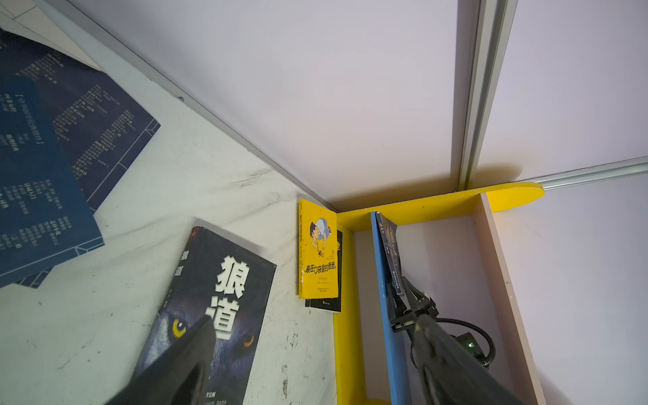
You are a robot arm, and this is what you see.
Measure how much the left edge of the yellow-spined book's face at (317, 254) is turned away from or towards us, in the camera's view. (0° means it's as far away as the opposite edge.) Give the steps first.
Normal (right, down, forward): [0.81, -0.23, -0.54]
Result: 53° towards
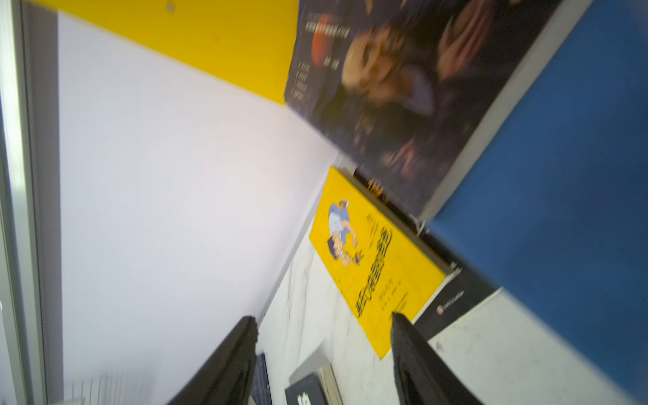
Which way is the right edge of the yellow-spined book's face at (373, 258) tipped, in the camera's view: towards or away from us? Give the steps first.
Normal (right, down, forward): [-0.83, 0.03, -0.56]
Result: Towards
